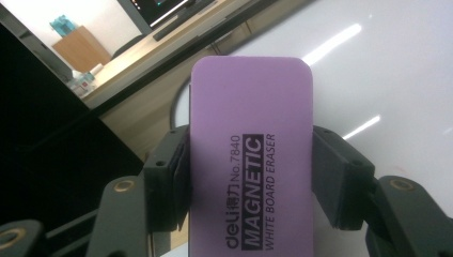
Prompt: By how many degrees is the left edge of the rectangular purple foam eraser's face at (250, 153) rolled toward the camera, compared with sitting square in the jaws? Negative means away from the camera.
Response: -1

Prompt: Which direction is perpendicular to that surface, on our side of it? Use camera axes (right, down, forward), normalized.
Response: [-0.01, 0.05, -1.00]

